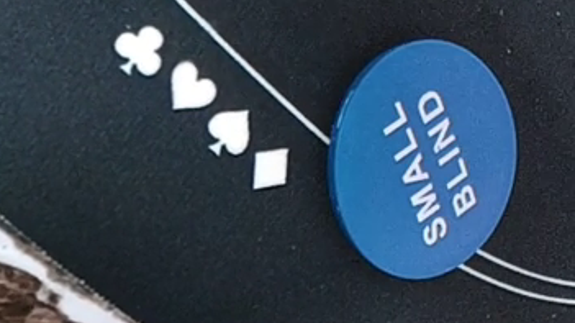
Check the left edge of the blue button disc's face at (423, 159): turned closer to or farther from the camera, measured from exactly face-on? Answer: closer
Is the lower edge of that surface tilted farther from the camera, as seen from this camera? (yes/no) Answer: yes
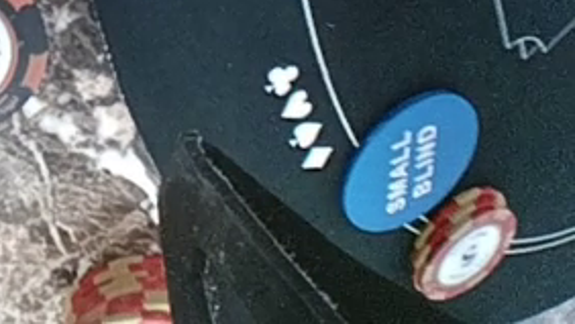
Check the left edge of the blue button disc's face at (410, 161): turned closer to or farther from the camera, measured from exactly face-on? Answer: closer
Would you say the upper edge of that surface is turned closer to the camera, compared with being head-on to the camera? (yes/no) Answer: yes
